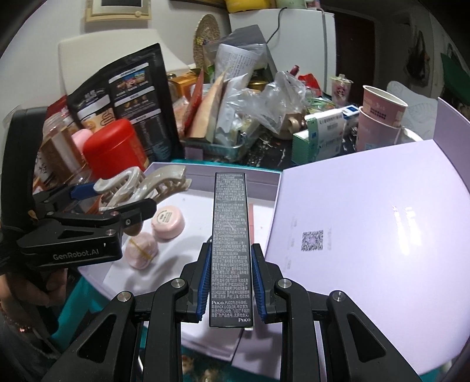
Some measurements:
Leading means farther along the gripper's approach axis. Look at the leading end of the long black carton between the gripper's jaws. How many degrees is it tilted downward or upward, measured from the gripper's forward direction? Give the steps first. Ends: upper (x=232, y=173); lower (x=228, y=328)
Axis, lower to upper (right, down, forward): [0.01, -0.77, 0.64]
Fingers: [-0.02, -0.20, 0.98]
Result: up by 38 degrees
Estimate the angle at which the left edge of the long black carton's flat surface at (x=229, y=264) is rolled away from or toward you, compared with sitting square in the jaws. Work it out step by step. Normal (right, down, forward): [0.02, -0.64, -0.77]
Line between the fingertips: [1.00, 0.00, 0.02]
Result: 0 degrees
